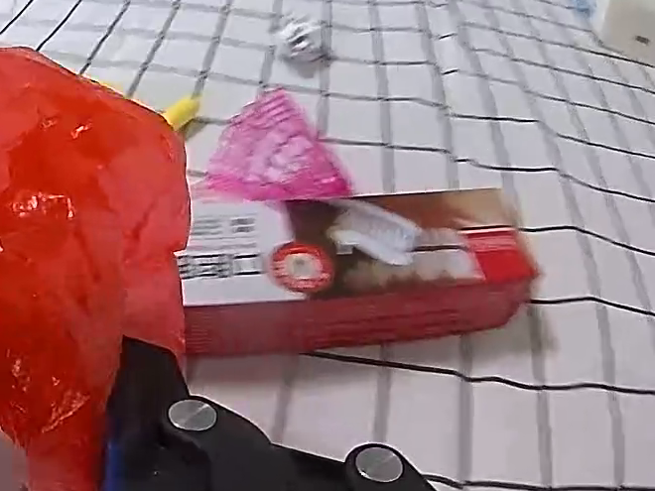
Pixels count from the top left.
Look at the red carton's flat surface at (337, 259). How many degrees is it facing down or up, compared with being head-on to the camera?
41° up.
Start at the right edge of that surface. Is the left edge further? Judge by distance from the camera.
No.
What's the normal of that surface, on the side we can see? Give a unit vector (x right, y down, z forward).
(0.18, -0.66, -0.73)
